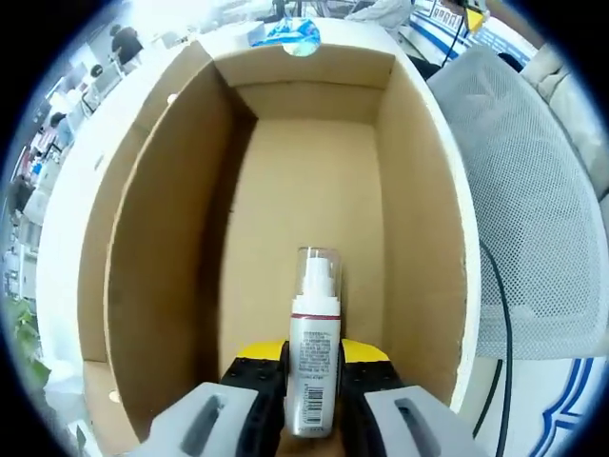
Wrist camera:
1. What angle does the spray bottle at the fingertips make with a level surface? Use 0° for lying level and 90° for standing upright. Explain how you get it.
Ends: upper <319, 248>; lower <310, 438>
Axis, lower to upper (right, down, forward): x=0.07, y=-0.86, z=0.51
Up: x=-0.02, y=-0.30, z=-0.95
Result: 13 degrees
